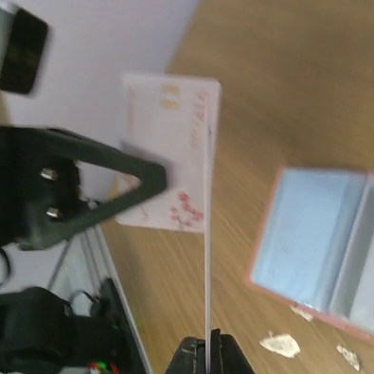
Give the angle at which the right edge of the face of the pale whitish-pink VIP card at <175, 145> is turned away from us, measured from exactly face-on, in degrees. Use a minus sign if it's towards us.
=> -9
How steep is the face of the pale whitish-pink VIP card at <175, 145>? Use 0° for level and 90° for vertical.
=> 55 degrees
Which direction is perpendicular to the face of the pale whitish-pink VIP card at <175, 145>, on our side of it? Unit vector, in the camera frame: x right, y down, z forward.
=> (-0.12, 0.11, -0.99)
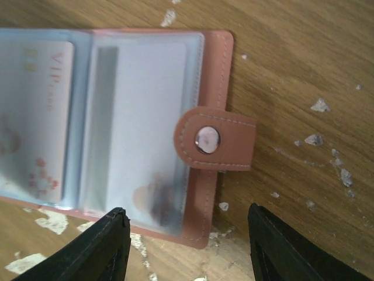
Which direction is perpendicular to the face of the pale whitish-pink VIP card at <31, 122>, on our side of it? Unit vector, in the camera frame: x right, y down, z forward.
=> (-0.23, 0.04, -0.97)
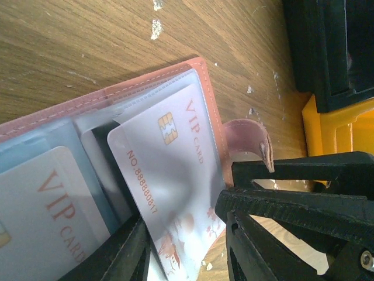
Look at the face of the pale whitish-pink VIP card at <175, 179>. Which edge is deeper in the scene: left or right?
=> the right edge
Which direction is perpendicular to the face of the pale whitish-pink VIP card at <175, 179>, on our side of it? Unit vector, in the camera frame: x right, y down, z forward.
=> (0.80, 0.03, -0.60)
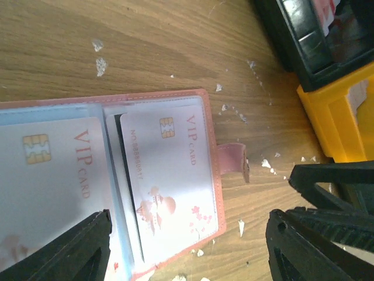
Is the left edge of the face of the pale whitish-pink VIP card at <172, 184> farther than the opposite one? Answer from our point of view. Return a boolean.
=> false
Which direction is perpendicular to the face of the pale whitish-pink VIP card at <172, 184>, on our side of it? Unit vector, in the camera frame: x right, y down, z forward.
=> (0.58, 0.02, -0.81)
